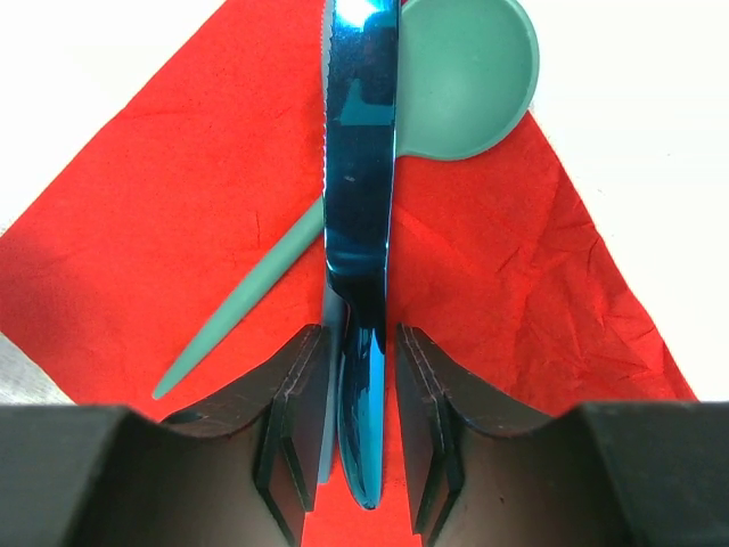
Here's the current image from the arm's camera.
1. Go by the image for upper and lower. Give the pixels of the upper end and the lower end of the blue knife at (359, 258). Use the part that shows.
(358, 0) and (360, 508)
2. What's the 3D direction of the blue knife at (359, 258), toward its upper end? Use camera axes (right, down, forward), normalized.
x=0.00, y=-0.90, z=-0.43
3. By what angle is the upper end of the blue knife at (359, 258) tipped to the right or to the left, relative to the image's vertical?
0°
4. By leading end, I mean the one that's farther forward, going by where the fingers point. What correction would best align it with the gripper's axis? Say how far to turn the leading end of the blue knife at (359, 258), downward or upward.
turn it 66° downward
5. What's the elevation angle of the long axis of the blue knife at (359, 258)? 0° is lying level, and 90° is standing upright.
5°
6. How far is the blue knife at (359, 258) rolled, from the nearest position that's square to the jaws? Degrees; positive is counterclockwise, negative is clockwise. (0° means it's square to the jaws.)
1
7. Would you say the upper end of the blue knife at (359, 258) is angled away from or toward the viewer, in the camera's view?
toward the viewer
